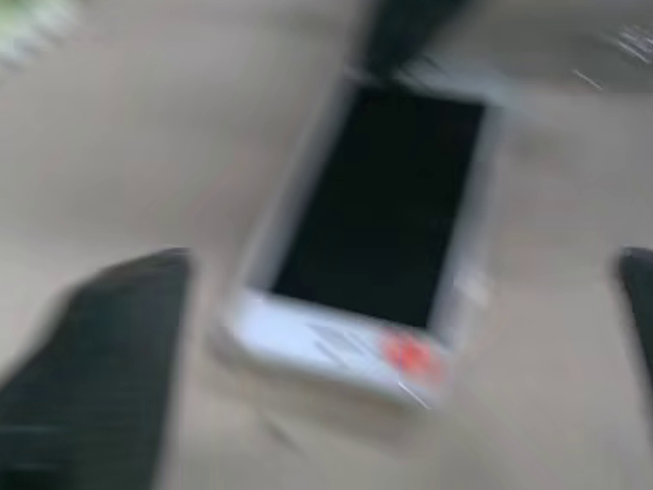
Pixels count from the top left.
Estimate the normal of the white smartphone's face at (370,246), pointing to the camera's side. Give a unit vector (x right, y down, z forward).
[-0.05, -0.63, -0.78]
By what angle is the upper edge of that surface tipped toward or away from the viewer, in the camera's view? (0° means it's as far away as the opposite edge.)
39° away from the viewer.
